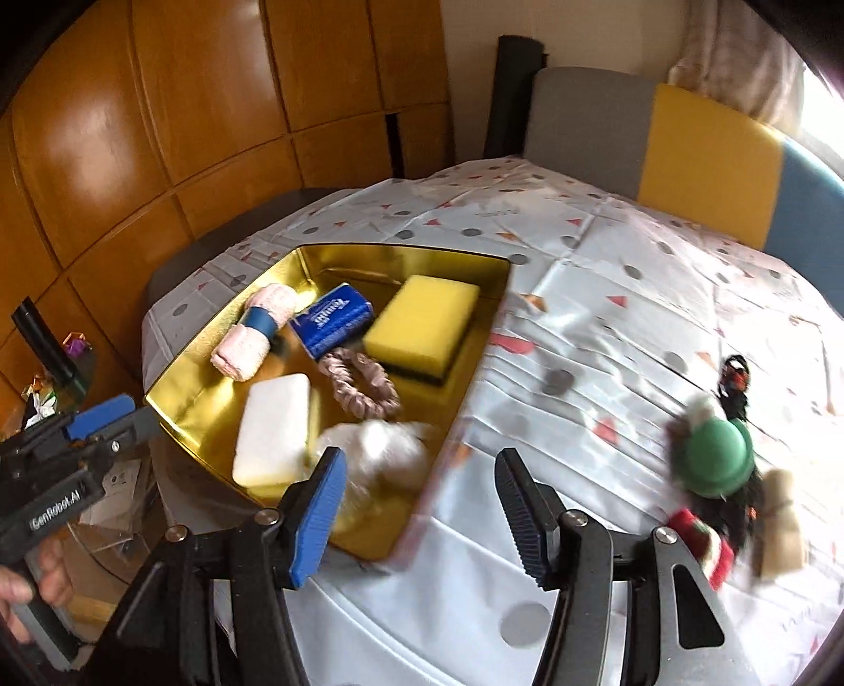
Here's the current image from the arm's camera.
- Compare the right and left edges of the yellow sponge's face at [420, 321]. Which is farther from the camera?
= Left.
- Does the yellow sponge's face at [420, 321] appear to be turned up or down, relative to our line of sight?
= Up.
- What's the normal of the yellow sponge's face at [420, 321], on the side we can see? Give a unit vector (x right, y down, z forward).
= (-0.09, -0.68, -0.72)
